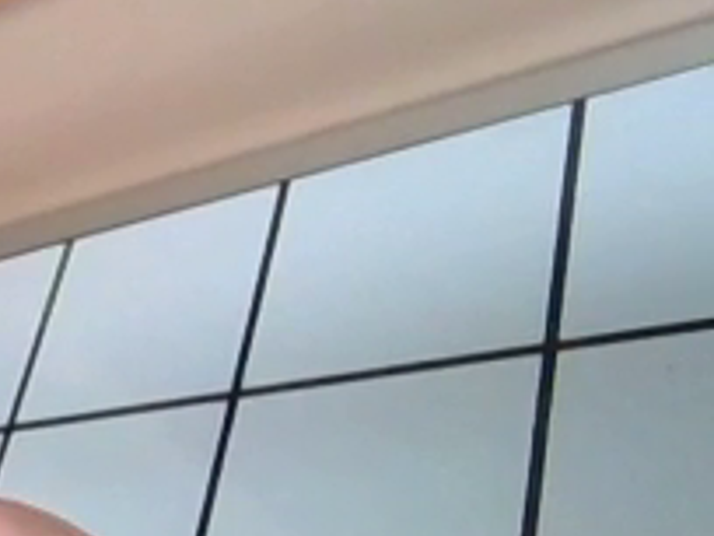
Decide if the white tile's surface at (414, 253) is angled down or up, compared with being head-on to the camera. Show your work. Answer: Normal (right, down, forward): [-0.47, -0.59, -0.65]
Result: up
